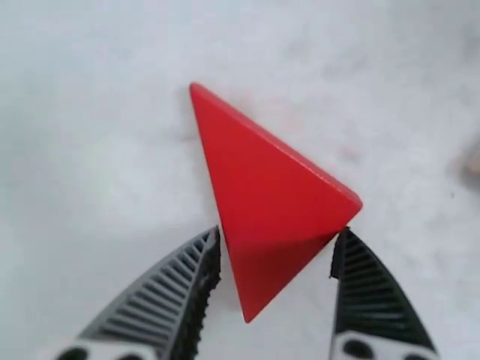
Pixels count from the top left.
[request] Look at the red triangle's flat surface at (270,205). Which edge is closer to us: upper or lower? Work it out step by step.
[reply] Normal (right, down, forward): x=-0.10, y=0.37, z=-0.92
Result: Upper
